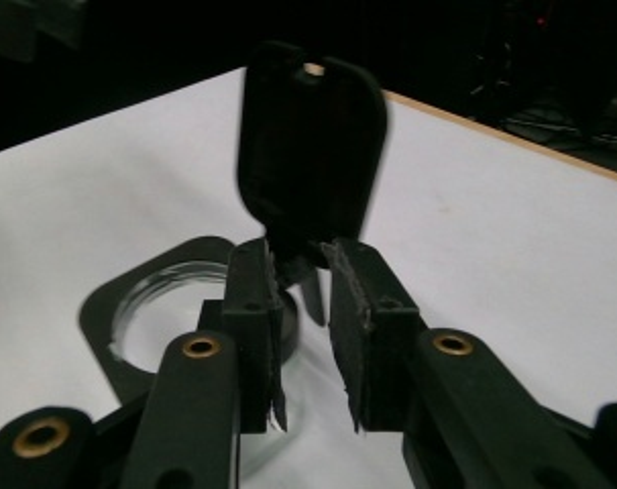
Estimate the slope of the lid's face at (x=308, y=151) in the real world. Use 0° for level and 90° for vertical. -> 72 degrees
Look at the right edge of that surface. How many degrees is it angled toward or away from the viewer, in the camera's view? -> toward the viewer by 42 degrees
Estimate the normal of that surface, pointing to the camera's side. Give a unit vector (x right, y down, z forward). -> [-0.67, 0.24, -0.71]
